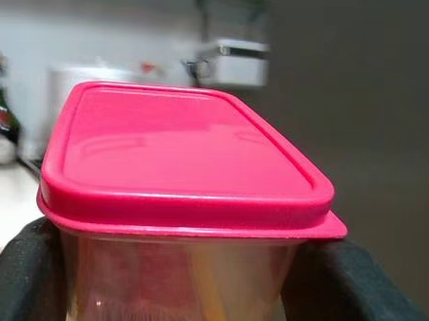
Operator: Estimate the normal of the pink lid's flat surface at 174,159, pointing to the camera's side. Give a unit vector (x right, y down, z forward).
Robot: [0.15, -0.93, -0.33]
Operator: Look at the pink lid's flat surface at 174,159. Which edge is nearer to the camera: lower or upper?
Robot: Lower
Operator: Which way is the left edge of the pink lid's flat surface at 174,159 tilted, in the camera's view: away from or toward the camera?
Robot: Toward
